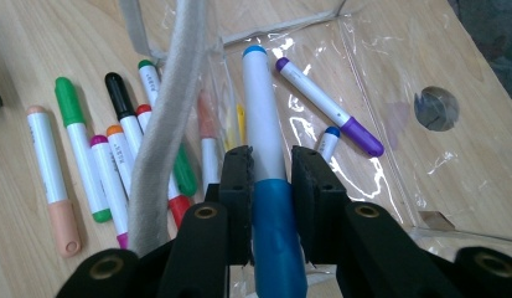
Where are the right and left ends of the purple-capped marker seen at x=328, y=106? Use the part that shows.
x=381, y=154 and x=278, y=60
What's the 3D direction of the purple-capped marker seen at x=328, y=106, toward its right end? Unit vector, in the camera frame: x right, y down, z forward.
(0.73, 0.68, -0.04)
